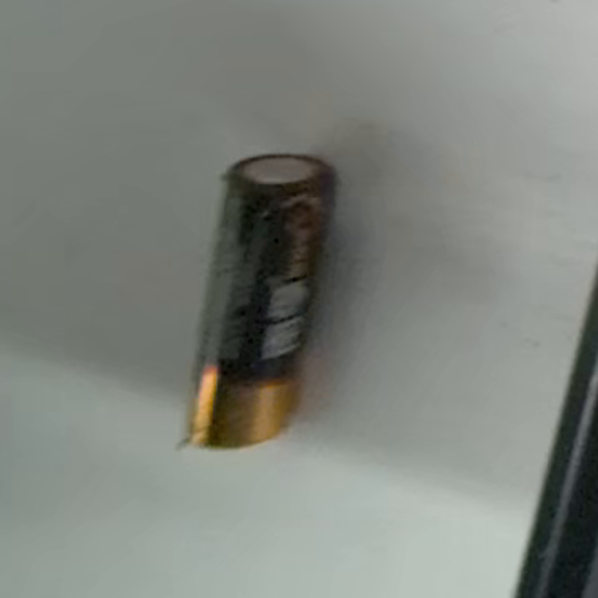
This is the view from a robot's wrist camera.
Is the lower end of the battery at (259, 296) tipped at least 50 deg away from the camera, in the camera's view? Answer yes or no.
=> No
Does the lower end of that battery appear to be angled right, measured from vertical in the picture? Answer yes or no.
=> No
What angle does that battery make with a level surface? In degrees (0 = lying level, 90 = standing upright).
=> 3 deg
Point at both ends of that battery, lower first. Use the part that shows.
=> (230, 448) and (285, 154)
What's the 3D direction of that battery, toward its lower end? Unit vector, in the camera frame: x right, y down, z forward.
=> [-0.07, 0.90, 0.43]
